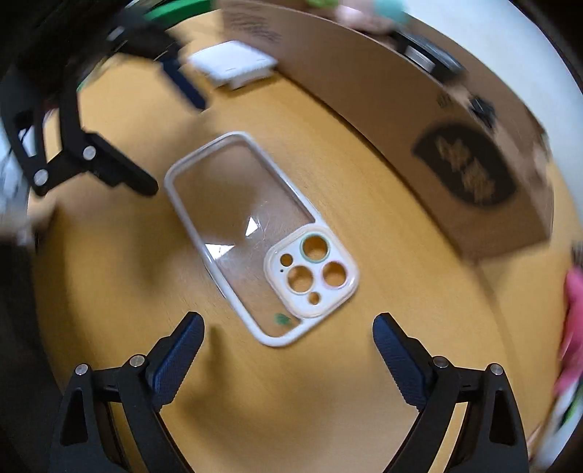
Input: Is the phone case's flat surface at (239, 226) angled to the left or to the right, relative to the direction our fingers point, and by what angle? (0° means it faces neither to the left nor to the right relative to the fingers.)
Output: 3 degrees to the right
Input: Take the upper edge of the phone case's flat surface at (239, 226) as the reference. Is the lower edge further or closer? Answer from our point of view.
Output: closer
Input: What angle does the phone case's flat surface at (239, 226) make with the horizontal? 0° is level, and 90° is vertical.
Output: 1 degree
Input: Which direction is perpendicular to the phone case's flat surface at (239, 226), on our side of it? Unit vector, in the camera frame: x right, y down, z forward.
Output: (0.06, -0.32, -0.95)
